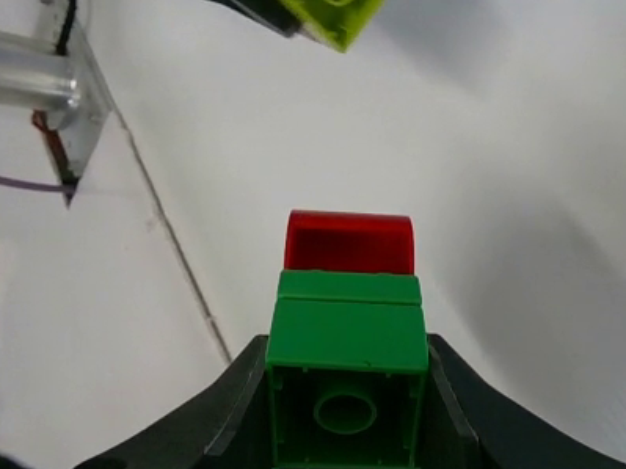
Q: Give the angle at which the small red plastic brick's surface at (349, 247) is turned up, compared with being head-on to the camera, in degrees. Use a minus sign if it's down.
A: 14
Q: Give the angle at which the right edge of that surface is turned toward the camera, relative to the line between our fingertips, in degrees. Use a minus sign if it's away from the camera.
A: 1
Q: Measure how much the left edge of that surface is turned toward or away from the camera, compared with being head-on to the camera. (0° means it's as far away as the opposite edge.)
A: away by 1°
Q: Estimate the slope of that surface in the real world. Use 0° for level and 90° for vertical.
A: 44°
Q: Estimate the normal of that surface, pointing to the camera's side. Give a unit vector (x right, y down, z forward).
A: [-0.08, -0.26, -0.96]
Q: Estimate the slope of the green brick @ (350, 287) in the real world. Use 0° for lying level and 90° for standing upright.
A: 42°
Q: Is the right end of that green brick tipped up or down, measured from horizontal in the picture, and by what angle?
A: down by 3°
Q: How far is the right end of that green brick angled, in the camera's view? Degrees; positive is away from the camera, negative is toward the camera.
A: -2
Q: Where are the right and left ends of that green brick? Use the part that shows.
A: (421, 290) and (278, 283)
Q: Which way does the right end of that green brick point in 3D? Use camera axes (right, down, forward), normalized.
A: [0.99, 0.05, -0.09]
